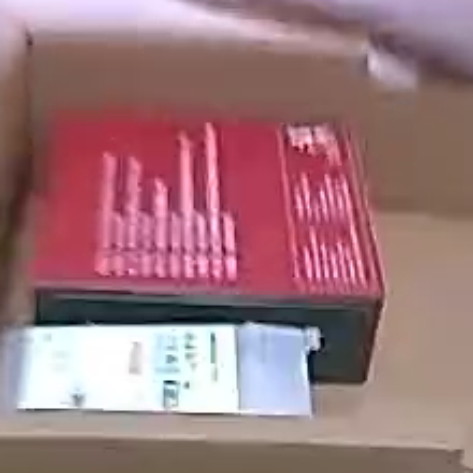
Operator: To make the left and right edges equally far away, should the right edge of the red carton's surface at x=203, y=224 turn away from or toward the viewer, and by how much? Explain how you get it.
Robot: Normal (right, down, forward): x=0.10, y=-0.82, z=-0.57
Result: turn it 8° toward the viewer
